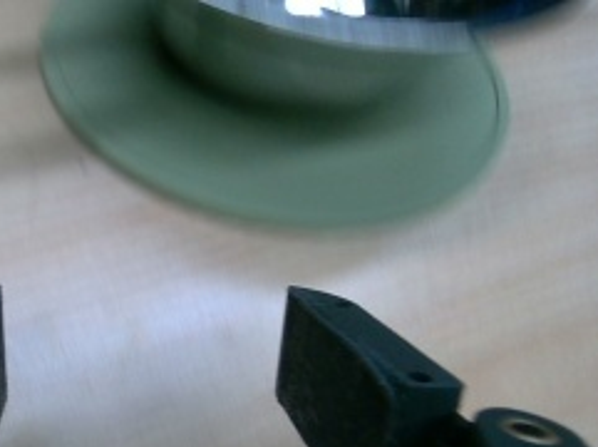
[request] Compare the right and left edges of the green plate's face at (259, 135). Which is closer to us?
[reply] left
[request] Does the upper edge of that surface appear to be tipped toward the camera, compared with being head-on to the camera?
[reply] no
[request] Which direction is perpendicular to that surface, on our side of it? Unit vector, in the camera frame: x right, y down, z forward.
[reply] x=0.34, y=-0.61, z=-0.72
